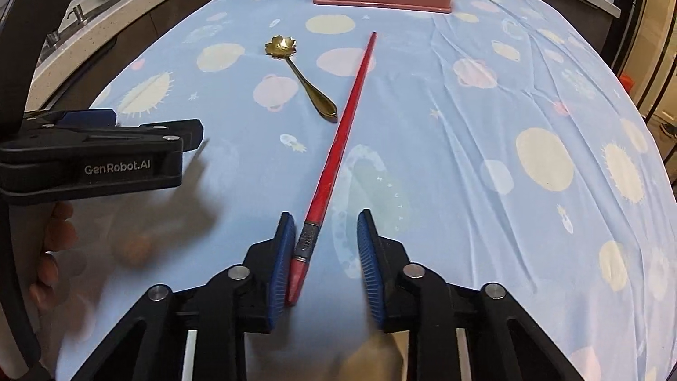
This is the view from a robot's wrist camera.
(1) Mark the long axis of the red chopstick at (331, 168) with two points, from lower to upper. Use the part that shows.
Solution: (286, 304) and (374, 32)
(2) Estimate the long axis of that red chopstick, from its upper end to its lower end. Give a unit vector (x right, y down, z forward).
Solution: x=-0.24, y=0.83, z=-0.50
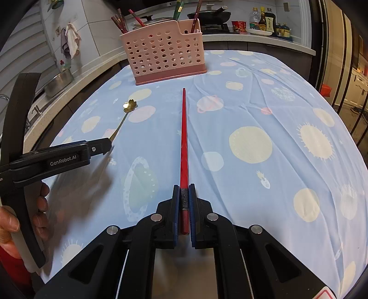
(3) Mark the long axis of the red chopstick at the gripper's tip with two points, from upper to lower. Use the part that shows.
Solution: (183, 88) and (184, 234)
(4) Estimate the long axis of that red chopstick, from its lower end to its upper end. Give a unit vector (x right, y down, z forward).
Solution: x=0.00, y=-0.74, z=0.68
